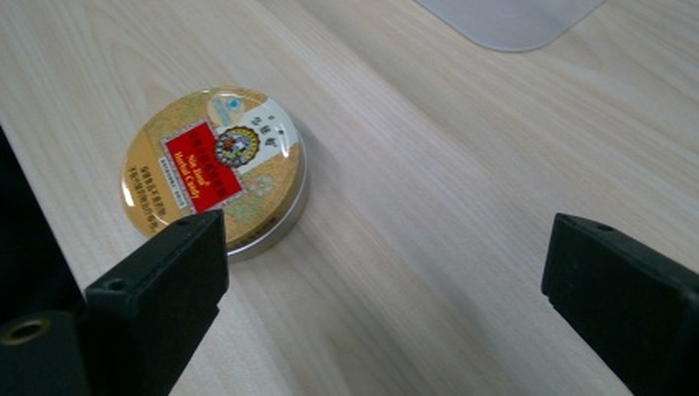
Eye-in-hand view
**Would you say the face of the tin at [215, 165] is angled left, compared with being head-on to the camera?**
yes

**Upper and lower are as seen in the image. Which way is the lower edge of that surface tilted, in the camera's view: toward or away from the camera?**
toward

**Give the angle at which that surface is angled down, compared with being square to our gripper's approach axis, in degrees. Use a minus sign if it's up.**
-41

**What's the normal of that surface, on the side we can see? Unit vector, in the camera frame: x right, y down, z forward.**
[-0.07, -0.39, -0.92]

